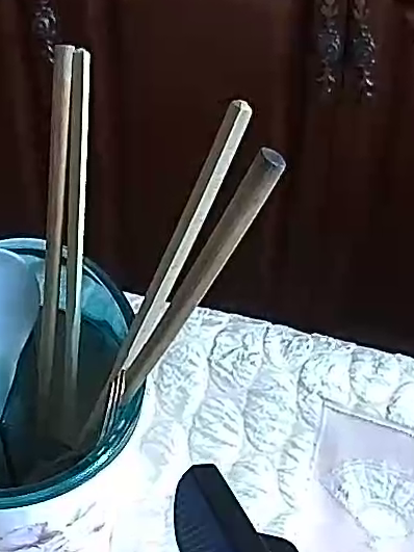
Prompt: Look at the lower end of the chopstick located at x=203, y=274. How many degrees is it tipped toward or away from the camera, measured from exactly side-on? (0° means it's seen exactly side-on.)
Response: 37° away

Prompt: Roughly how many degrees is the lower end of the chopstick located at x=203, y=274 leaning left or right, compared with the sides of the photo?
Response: 32° left

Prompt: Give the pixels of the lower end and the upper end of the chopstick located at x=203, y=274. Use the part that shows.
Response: x=124, y=394 and x=277, y=152

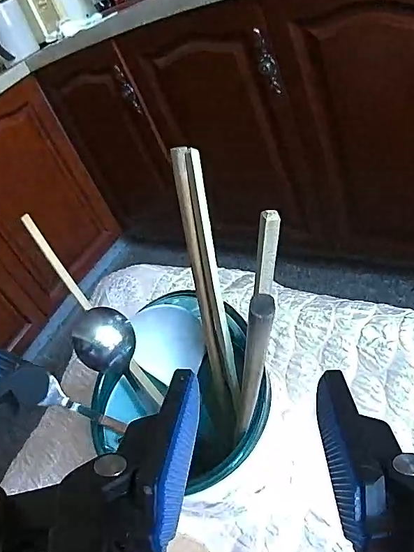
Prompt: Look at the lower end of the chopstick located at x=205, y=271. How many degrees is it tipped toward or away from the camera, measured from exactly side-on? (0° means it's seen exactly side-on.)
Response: 22° away

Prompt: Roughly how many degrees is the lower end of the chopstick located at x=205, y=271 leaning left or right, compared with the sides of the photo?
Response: 10° right

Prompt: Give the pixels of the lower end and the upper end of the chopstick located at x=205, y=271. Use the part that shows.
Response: x=228, y=396 and x=184, y=146

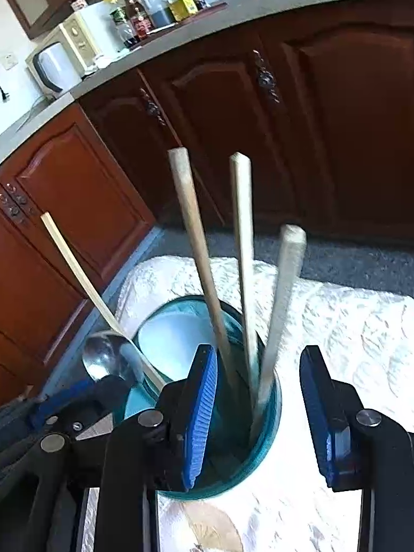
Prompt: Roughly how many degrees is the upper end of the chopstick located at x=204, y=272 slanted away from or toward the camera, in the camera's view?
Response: 30° toward

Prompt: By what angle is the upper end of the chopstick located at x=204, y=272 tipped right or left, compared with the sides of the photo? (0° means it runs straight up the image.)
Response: 14° left

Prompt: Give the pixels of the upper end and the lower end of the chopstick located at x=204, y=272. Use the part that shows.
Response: x=176, y=148 and x=237, y=395

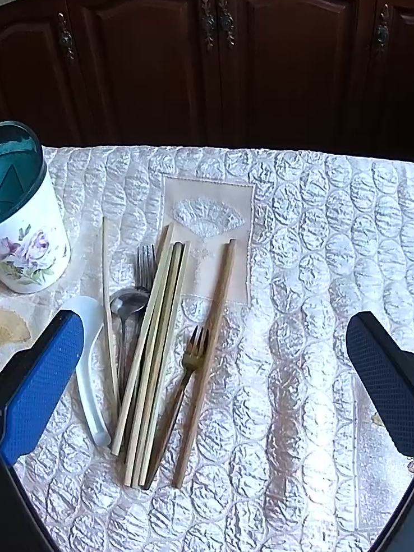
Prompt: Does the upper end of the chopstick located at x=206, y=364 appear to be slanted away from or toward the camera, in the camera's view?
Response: away

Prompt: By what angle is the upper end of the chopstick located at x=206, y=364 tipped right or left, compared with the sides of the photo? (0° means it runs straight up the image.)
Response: 13° right

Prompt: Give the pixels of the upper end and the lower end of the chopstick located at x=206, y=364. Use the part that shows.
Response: x=232, y=238 and x=177, y=488

